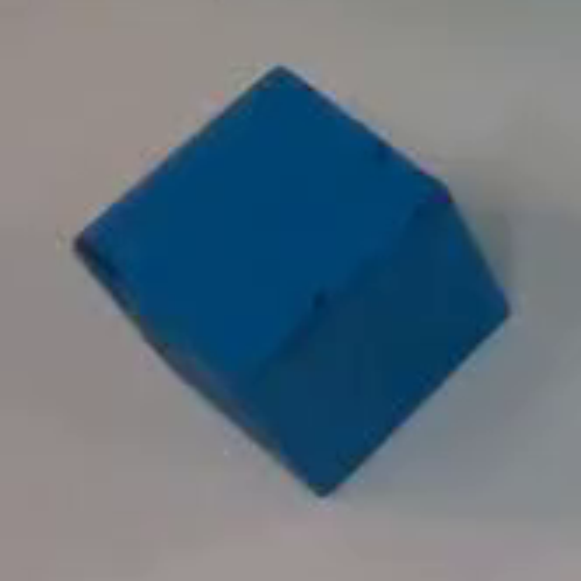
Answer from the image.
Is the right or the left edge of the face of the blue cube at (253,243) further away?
the left edge
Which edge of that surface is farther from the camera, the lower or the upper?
the upper edge
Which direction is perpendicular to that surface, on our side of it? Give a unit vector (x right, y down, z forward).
x=-0.31, y=-0.52, z=-0.80
